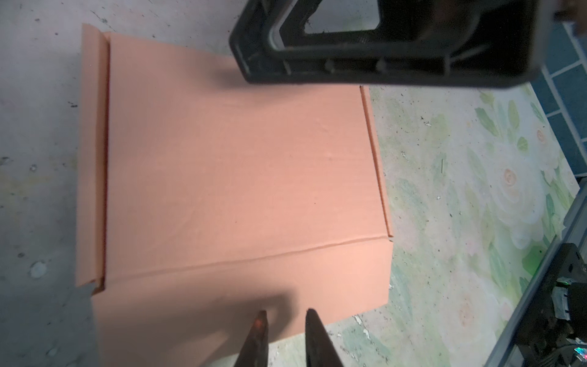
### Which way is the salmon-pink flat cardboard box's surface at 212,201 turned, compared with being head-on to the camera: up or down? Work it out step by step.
Normal (right, down, forward): [0.39, -0.25, -0.89]
Result: up

